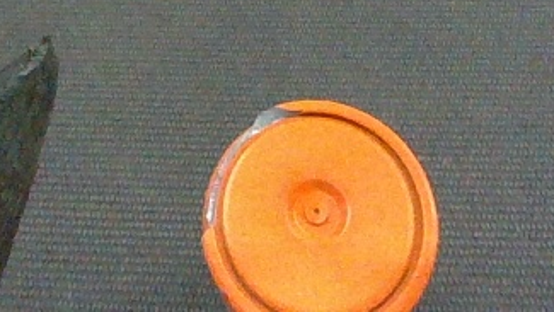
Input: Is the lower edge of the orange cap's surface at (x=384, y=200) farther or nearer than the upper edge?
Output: Nearer.
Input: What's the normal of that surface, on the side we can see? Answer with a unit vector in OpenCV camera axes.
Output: x=-0.01, y=-0.35, z=-0.94
